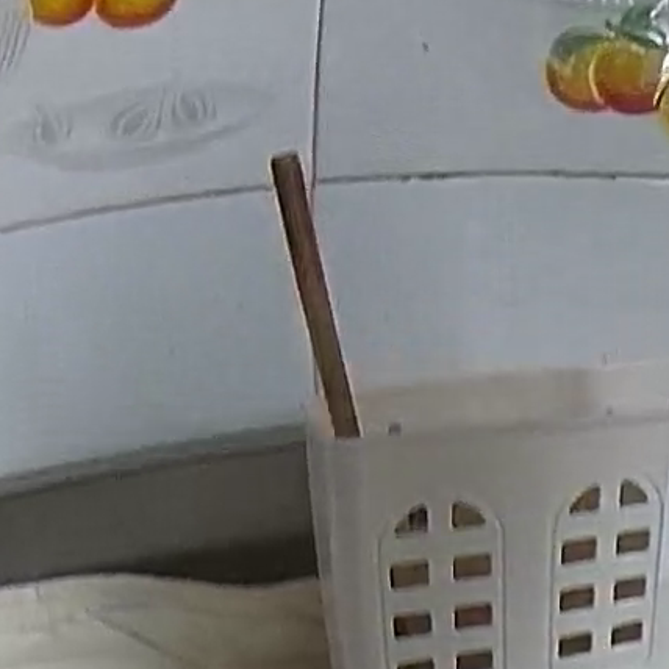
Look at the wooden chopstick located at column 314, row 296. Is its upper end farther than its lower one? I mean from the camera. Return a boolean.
False
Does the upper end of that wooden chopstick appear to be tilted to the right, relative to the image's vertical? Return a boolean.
False
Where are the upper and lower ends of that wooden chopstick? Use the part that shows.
column 284, row 152 and column 350, row 440
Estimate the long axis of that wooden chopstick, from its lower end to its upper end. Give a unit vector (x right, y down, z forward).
[-0.22, -0.82, -0.53]
